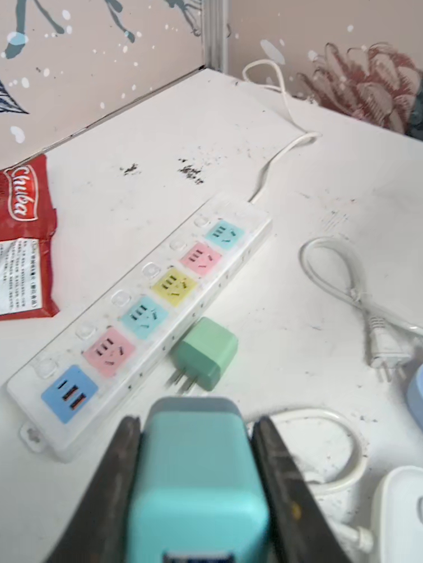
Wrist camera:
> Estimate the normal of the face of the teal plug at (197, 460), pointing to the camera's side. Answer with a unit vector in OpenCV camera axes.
(0.03, -0.99, -0.15)
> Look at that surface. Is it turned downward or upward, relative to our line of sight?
Upward
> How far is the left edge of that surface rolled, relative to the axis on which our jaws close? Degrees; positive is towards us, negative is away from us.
2
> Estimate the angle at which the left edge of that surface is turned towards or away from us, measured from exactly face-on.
3 degrees towards us
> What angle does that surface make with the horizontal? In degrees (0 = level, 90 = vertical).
43 degrees
